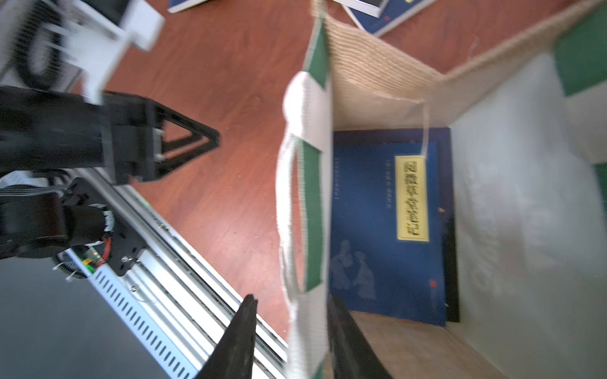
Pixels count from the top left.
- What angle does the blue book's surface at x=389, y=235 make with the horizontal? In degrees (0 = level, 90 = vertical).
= 3 degrees
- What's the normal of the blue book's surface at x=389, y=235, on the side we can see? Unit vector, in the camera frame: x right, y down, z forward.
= (-0.16, -0.10, -0.98)
